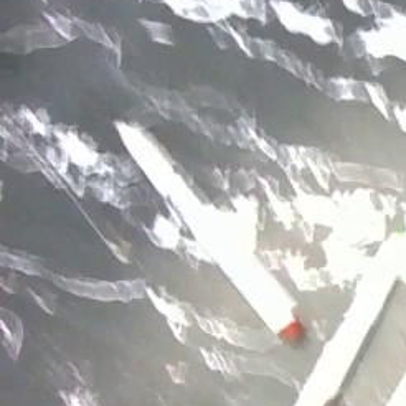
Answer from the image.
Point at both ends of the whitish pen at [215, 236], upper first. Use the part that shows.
[120, 121] and [300, 338]
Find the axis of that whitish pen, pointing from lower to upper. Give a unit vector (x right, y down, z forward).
[-0.51, -0.73, 0.46]
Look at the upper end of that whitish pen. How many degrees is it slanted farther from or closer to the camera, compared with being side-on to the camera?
26° farther.
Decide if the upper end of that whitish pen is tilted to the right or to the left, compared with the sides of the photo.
Left.
